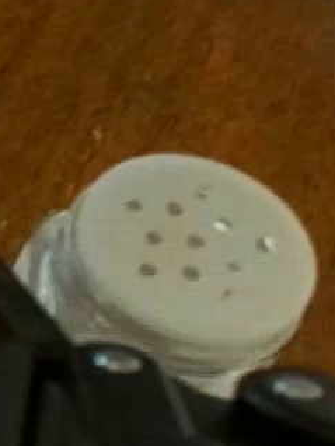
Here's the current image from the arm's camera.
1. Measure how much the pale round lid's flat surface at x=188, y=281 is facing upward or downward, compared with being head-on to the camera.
31° up.
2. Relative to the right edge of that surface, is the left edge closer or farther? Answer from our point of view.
Closer.
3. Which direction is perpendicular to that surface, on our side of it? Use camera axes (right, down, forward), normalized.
x=0.35, y=-0.53, z=-0.77
